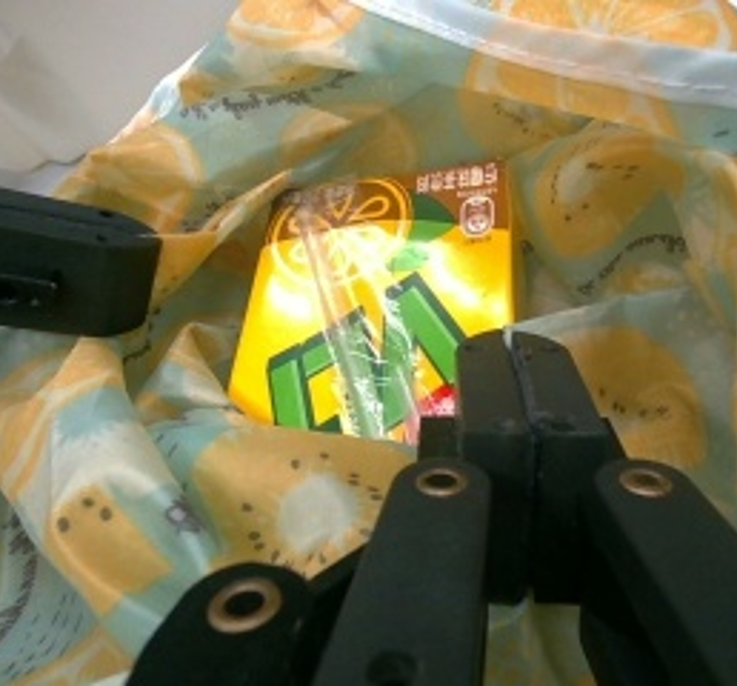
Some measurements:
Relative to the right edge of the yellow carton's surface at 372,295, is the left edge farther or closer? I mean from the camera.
farther

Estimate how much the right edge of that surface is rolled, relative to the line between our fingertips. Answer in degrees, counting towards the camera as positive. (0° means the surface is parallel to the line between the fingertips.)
12

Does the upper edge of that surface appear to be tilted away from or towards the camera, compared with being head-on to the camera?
away

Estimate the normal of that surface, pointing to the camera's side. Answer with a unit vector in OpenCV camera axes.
(-0.32, -0.47, -0.82)

